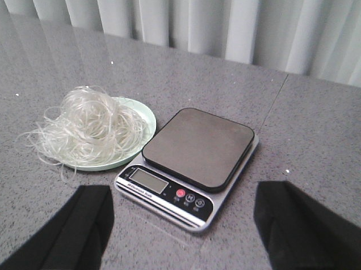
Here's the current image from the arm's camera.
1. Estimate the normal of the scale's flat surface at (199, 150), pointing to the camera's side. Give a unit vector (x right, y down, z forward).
x=-0.02, y=-0.73, z=-0.68
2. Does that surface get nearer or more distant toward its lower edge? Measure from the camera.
nearer
